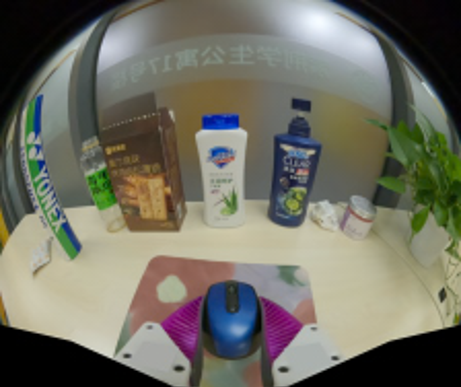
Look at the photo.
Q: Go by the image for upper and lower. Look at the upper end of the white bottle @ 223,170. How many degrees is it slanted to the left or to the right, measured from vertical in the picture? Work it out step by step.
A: Ends: upper 220,114; lower 226,227
Result: 3 degrees to the left
